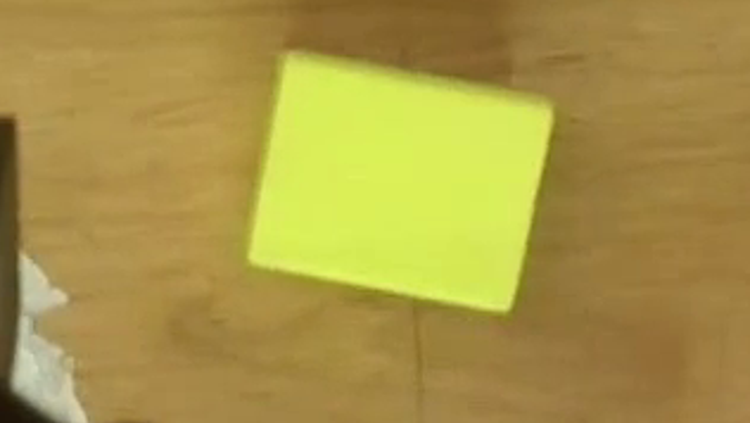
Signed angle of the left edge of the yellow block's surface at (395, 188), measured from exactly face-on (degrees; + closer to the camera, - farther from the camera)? 3
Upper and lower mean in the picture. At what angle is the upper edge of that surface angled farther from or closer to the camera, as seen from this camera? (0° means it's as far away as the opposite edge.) Closer by 13 deg.
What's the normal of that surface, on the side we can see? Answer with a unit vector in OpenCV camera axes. [0.05, 0.24, -0.97]
